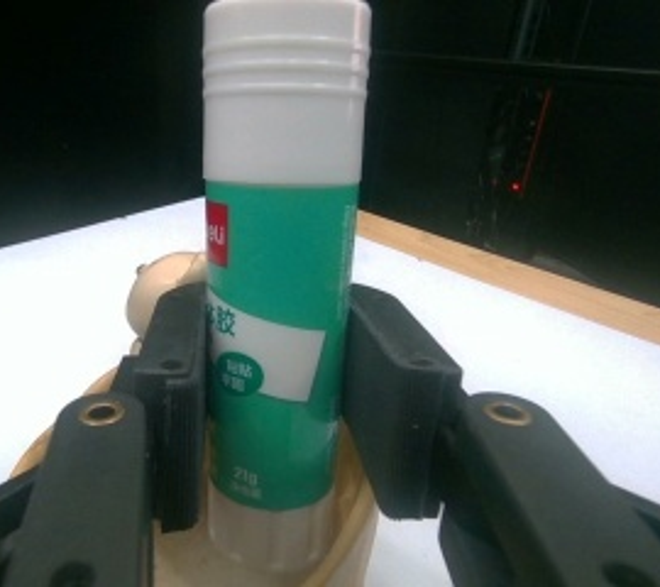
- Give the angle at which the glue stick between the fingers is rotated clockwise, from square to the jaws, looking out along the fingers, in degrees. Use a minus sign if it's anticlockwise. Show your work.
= Ends: upper x=297, y=1; lower x=257, y=569
Axis, lower to upper (right, down, forward): [0.09, -0.97, -0.23]
Fingers: [-0.20, -0.31, 0.93]
Result: 2
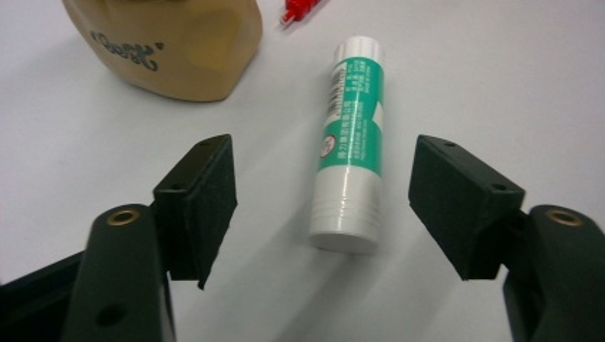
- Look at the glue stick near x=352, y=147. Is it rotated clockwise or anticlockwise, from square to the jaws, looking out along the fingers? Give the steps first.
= Ends: upper x=362, y=36; lower x=342, y=252
Axis, lower to upper (right, down, forward): [0.15, -0.90, 0.41]
Fingers: [0.00, -0.30, 0.95]
Result: Clockwise.
